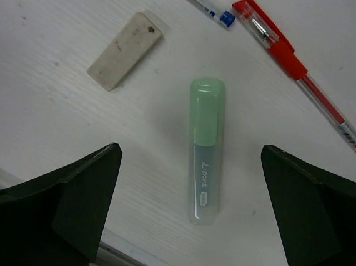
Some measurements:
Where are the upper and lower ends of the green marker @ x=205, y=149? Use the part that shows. x=208, y=78 and x=203, y=224
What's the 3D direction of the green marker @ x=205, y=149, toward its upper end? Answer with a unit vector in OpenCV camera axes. x=-0.01, y=-0.92, z=-0.39
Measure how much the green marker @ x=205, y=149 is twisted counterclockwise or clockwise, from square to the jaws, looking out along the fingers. Clockwise by 2 deg.
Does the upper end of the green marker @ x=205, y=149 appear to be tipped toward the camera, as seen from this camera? Yes.
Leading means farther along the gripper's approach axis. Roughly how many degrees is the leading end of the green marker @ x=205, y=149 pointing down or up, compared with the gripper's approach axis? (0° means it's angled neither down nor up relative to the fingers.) Up by 60 deg.
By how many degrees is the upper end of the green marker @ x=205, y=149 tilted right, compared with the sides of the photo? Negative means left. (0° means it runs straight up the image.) 2
